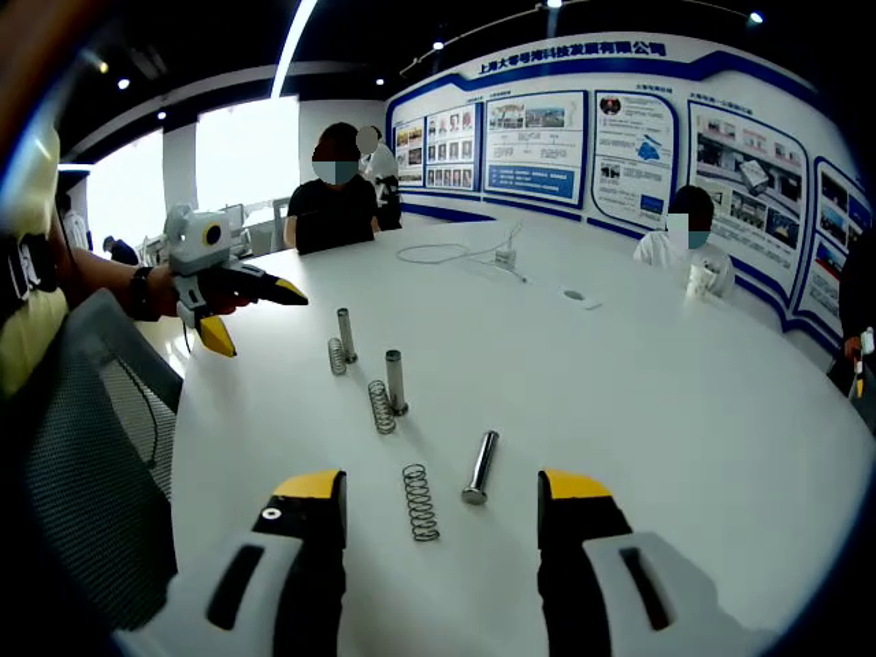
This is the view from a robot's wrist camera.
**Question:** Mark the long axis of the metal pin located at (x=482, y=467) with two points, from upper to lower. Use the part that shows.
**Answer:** (x=492, y=430) and (x=471, y=504)

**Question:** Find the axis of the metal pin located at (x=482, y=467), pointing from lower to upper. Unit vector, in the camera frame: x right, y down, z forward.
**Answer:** [0.31, -0.36, 0.88]

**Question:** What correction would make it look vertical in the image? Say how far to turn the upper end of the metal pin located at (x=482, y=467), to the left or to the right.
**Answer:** turn it to the left by 16°

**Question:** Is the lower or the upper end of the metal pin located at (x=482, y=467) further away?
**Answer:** the upper end

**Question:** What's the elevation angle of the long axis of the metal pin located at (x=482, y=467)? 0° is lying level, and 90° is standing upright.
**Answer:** 7°

